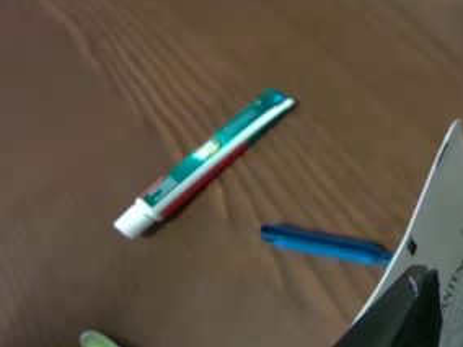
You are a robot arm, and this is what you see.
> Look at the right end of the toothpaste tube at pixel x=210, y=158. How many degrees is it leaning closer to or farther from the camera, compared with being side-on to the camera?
4° farther from the camera
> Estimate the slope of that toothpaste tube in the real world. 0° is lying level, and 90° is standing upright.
3°
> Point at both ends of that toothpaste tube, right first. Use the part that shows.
x=285, y=92 and x=124, y=234
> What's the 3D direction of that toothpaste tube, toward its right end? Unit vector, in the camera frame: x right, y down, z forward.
[0.70, -0.71, 0.07]
